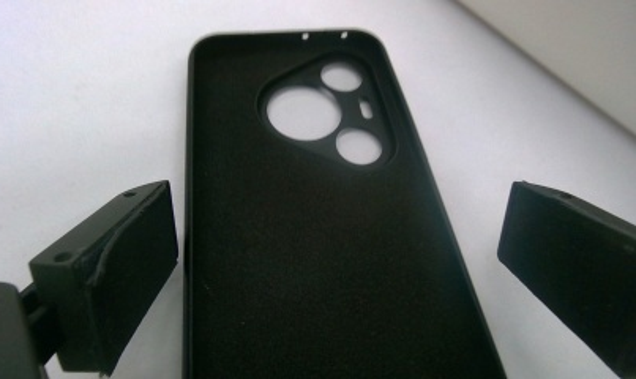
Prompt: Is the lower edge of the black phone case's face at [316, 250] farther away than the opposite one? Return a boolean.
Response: false

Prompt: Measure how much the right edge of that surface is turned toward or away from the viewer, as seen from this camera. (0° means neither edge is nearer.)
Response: 6 degrees away from the viewer

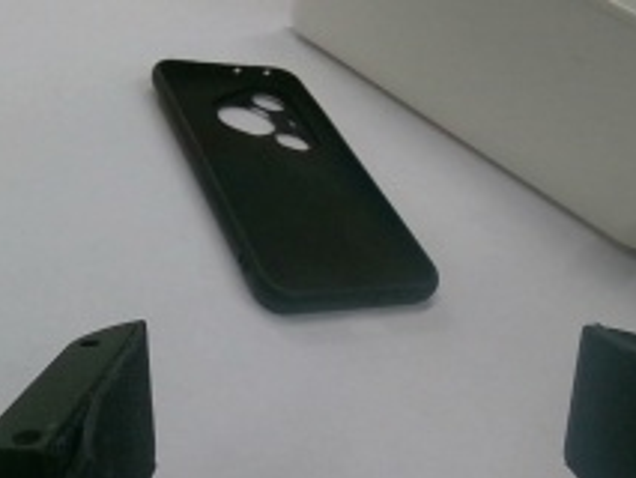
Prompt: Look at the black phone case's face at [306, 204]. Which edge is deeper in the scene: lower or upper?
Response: the upper edge

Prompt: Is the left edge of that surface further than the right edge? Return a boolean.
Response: false

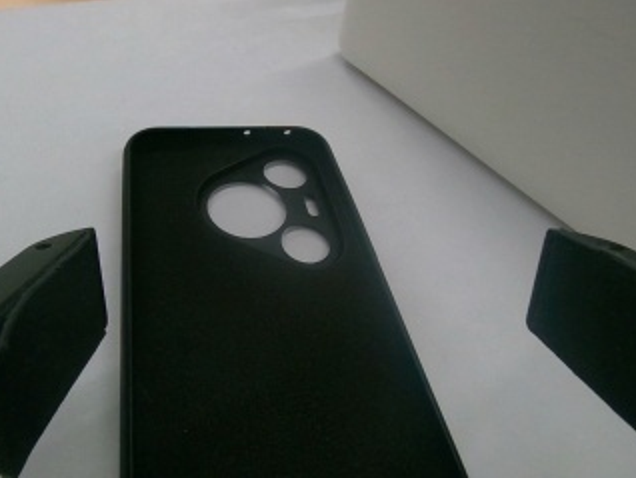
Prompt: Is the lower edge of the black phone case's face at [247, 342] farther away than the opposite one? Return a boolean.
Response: false

